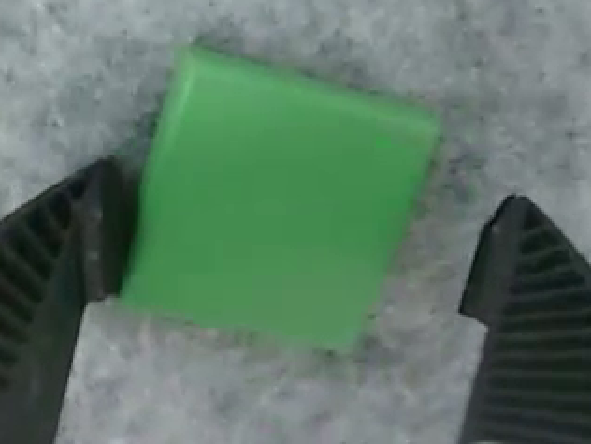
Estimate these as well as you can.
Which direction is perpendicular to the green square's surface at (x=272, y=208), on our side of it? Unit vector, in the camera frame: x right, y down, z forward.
x=0.15, y=0.43, z=-0.89
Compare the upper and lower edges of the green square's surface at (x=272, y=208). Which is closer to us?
The upper edge.
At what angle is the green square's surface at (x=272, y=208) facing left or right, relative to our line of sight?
8° right.
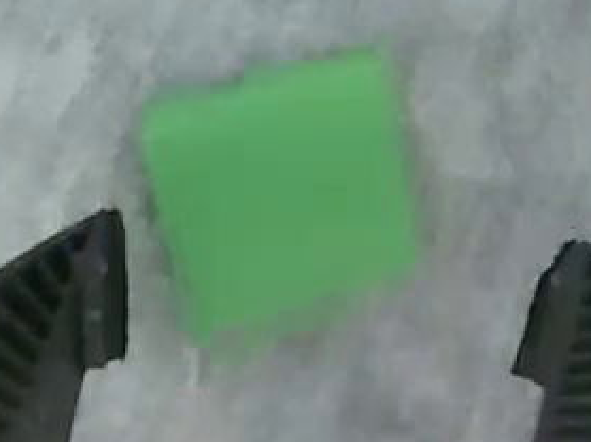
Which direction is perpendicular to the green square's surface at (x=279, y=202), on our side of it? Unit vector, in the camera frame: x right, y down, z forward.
x=0.30, y=0.27, z=-0.92
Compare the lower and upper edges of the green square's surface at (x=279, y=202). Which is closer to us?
The upper edge.
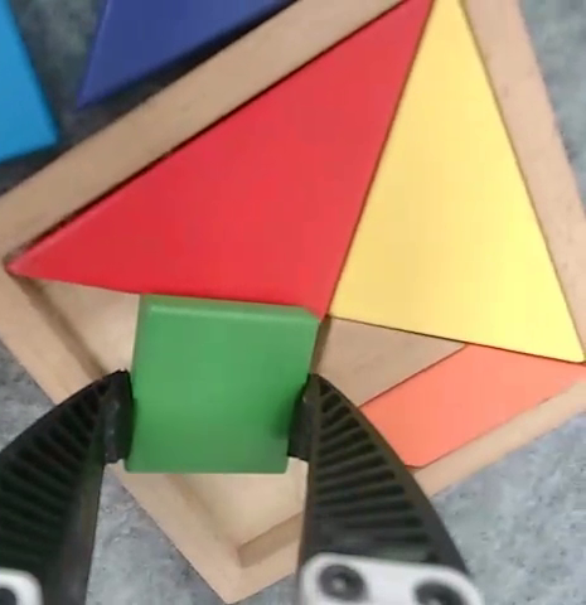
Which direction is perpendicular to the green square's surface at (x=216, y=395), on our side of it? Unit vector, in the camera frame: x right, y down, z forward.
x=0.30, y=0.34, z=-0.89
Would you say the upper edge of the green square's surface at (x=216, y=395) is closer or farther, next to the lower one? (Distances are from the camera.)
Closer.
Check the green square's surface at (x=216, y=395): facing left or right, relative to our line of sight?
Right.
